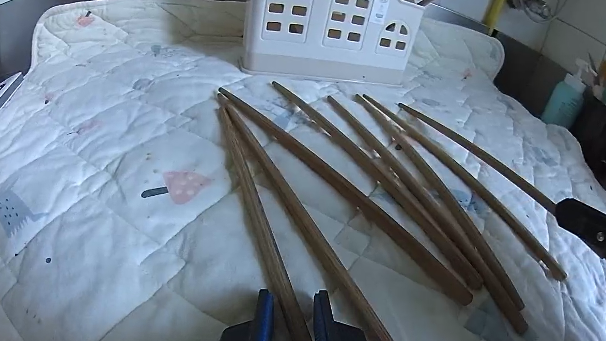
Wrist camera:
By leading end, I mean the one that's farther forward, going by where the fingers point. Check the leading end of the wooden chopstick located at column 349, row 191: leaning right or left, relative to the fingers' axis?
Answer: left
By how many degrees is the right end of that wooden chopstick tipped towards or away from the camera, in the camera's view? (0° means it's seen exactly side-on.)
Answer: towards by 31°
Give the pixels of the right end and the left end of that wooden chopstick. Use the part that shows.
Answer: column 470, row 301 and column 219, row 89
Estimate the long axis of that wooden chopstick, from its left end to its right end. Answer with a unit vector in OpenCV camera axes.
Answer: [0.64, 0.55, -0.53]
